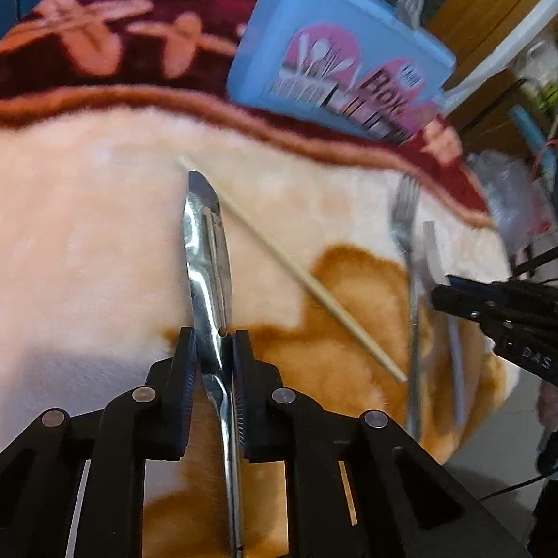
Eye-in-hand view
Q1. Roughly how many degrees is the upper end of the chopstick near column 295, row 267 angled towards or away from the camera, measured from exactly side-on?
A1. 11 degrees towards

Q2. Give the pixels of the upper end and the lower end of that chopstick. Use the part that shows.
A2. column 179, row 156 and column 403, row 384

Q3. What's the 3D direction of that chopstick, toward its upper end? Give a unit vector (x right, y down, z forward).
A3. (-0.70, -0.70, -0.14)

